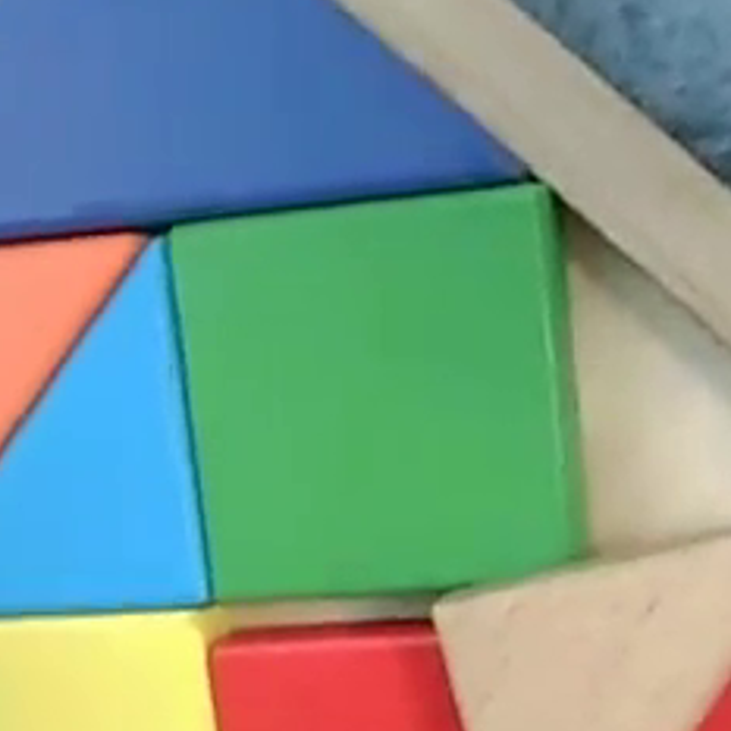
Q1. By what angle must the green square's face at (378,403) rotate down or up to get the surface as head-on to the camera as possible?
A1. turn it 2 deg up

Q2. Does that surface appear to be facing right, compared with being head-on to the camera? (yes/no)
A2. no

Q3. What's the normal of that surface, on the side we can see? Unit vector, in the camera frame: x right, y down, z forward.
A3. x=-0.29, y=0.01, z=-0.96

